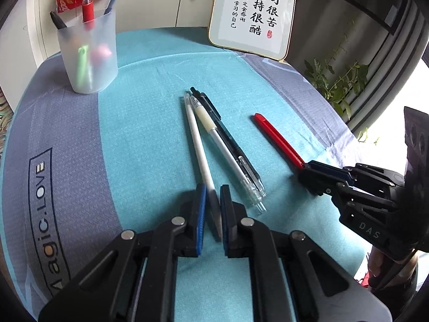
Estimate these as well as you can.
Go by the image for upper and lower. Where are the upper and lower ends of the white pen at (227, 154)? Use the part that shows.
(190, 96) and (264, 212)

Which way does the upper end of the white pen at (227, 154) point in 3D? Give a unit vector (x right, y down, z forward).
[-0.49, -0.82, 0.28]

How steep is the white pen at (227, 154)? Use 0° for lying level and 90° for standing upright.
2°

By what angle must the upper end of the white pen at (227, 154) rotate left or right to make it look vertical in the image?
Turn it 33° right

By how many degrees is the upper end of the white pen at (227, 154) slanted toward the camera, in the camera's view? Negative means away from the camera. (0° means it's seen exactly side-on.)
-19

